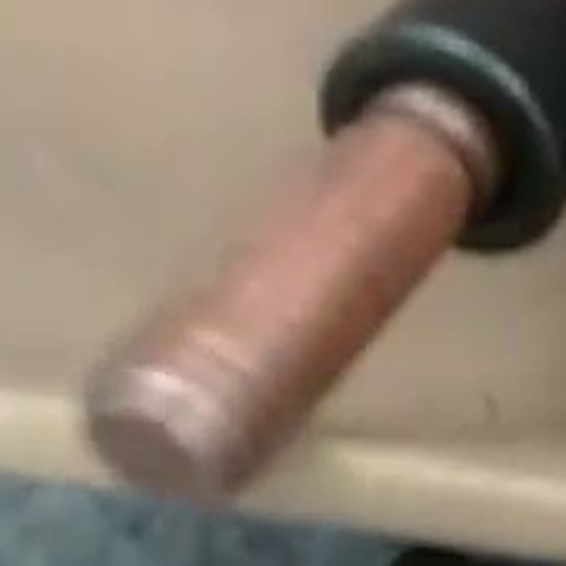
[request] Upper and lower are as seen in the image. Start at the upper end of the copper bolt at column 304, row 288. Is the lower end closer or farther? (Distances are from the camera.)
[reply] closer
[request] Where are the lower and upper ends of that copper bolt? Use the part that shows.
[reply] column 138, row 485 and column 459, row 103
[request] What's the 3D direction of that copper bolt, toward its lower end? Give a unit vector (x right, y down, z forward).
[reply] (-0.52, 0.66, -0.54)
